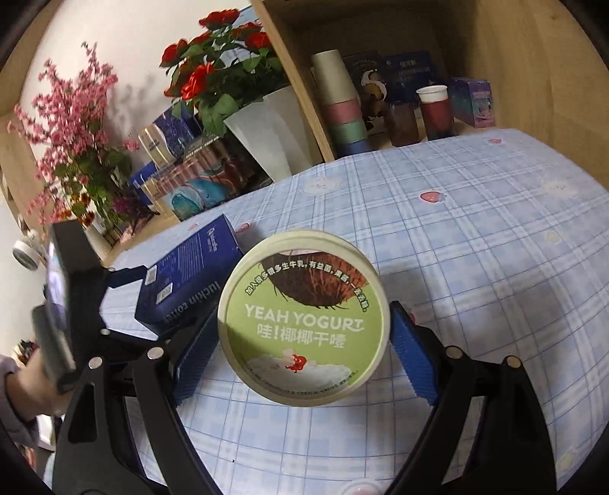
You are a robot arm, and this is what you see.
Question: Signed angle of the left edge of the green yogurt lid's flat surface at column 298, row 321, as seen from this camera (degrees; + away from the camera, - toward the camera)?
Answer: 4

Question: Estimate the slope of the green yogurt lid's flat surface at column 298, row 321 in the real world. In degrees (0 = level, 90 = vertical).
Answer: 51°

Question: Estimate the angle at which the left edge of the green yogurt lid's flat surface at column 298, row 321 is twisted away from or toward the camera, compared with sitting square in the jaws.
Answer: away from the camera by 2°

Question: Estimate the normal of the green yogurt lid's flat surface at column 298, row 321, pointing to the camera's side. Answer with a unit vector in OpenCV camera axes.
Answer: x=-0.04, y=-0.04, z=-1.00

